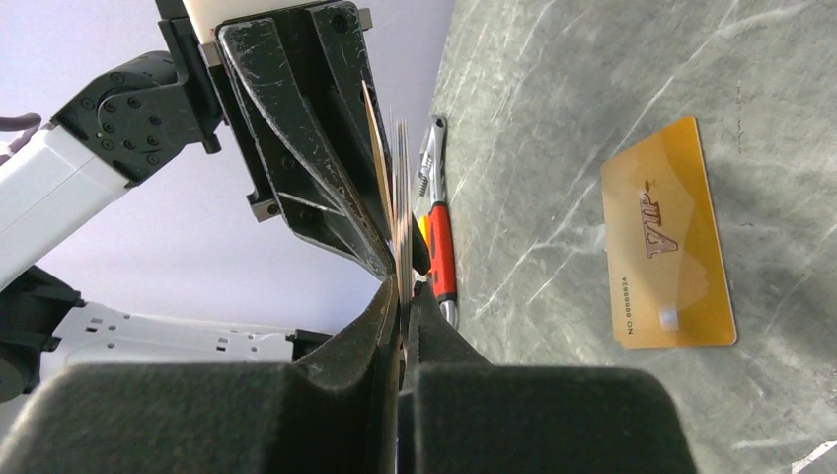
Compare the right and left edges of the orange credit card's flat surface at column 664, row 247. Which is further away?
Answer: Left.
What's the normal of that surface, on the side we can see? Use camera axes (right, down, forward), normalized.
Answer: x=-0.97, y=-0.09, z=-0.24
